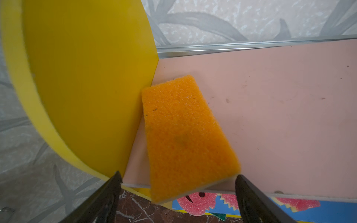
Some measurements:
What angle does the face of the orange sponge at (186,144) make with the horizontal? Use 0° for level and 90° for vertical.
4°

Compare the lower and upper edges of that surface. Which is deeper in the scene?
The upper edge

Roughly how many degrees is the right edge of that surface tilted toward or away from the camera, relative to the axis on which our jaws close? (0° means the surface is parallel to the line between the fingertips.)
Toward the camera by 7°

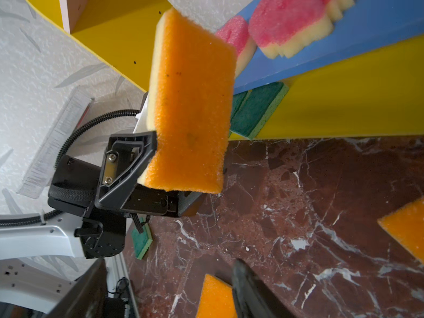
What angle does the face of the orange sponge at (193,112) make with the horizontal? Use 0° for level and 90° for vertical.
89°

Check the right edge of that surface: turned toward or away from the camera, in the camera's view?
Away from the camera

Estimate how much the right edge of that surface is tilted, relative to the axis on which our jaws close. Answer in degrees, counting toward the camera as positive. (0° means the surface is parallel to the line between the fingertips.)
-26

